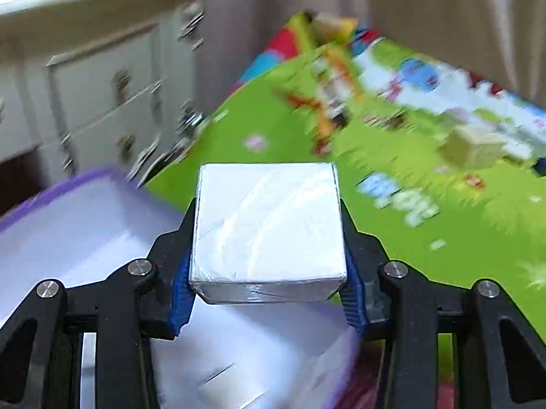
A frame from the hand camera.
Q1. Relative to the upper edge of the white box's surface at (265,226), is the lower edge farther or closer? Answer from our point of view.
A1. closer

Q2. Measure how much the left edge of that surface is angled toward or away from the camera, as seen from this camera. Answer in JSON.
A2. {"direction": "none", "degrees": 0}

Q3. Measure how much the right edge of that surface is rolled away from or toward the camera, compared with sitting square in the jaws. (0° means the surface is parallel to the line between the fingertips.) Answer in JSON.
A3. {"direction": "toward", "degrees": 1}

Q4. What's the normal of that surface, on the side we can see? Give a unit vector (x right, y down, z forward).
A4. [0.02, -0.45, -0.89]

